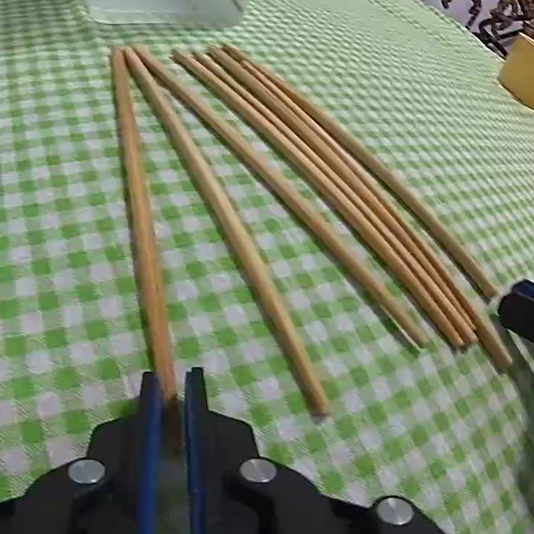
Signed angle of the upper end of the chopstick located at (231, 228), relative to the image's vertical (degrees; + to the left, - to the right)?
29
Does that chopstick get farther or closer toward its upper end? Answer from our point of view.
Farther
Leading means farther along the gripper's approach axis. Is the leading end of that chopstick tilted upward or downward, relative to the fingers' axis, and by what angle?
Up by 41 degrees
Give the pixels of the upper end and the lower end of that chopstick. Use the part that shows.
(125, 48) and (327, 414)
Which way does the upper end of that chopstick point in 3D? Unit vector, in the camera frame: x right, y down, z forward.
(-0.44, -0.78, 0.45)
